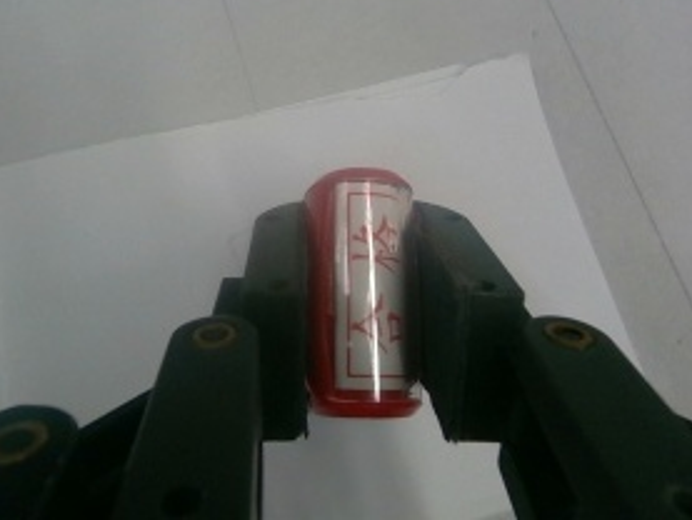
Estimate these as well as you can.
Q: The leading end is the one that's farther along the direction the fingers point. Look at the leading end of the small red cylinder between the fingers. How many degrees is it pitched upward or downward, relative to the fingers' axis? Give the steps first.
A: Ends: upper (358, 168); lower (360, 416)
Axis, lower to upper (right, down, forward): [0.00, -0.96, 0.26]
Fingers: [-0.07, -0.36, 0.93]
Result: upward by 53 degrees
